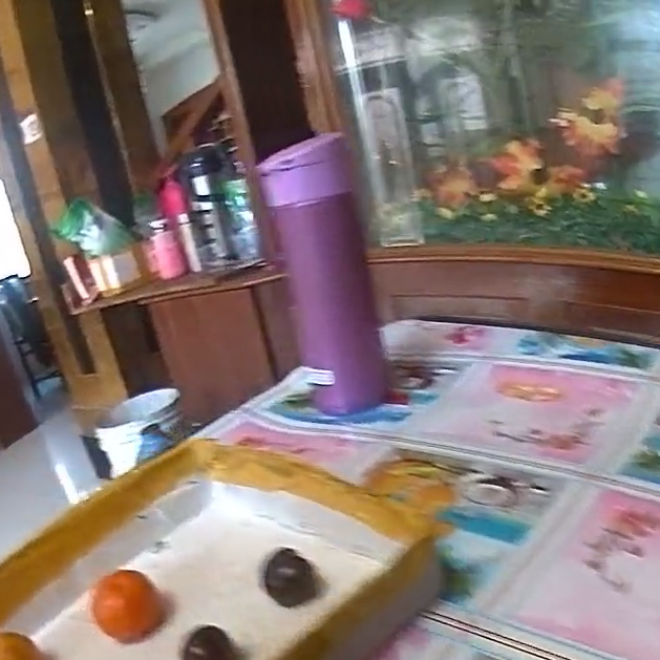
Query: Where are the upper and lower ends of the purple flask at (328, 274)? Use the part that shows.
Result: (299, 139) and (355, 412)
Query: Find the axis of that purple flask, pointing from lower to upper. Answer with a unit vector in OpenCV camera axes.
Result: [-0.19, -0.95, -0.23]
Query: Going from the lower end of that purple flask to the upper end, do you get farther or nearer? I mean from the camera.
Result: Nearer.
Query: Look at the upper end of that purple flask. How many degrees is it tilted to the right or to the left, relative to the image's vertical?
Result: 11° left.
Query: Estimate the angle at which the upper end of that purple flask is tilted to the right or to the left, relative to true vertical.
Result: 0°.
